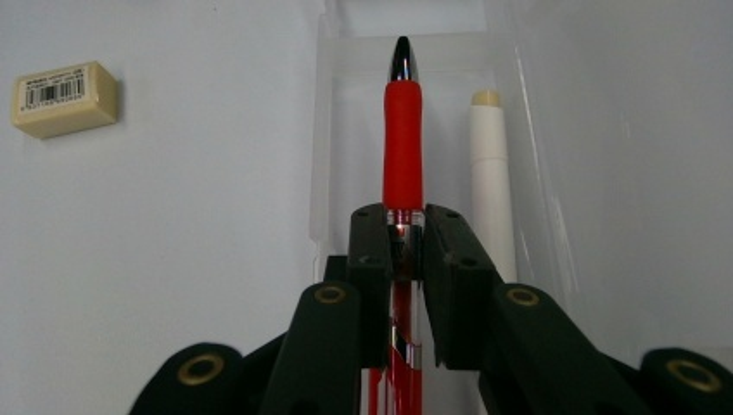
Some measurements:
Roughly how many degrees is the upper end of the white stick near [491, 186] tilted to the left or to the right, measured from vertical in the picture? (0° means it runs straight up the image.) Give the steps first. Ends: upper [482, 90]; lower [501, 281]
Result: left by 6°
